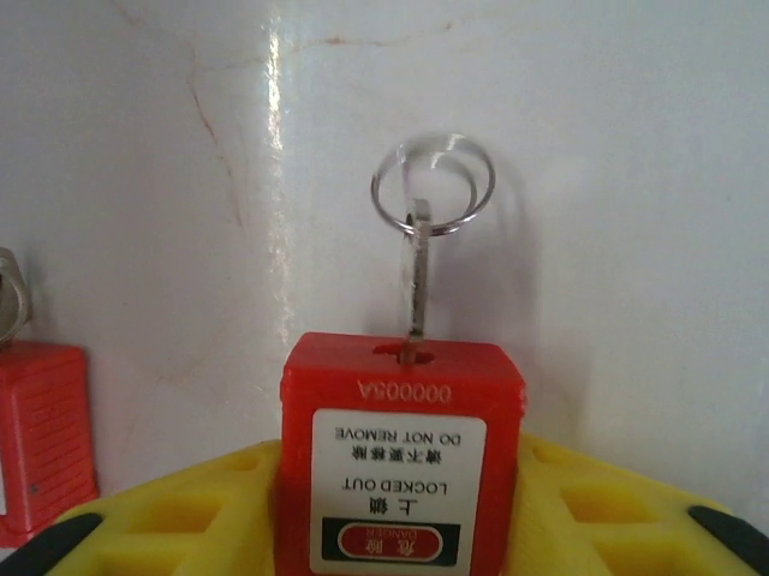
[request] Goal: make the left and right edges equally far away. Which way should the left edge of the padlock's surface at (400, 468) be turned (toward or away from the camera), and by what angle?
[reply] 0 deg
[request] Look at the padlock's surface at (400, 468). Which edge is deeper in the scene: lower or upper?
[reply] lower
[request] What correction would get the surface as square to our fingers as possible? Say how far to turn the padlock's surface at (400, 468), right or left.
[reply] turn it 1 deg right
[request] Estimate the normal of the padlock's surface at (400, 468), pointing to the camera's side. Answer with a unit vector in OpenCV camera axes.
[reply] [-0.03, 0.18, -0.98]
